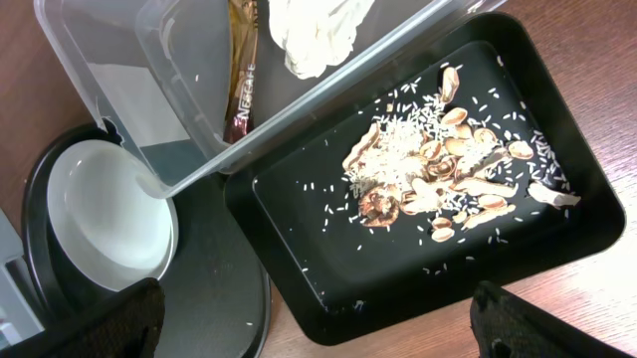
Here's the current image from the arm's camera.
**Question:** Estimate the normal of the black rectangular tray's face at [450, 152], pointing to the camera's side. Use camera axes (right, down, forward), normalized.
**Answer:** [-0.29, 0.20, -0.94]

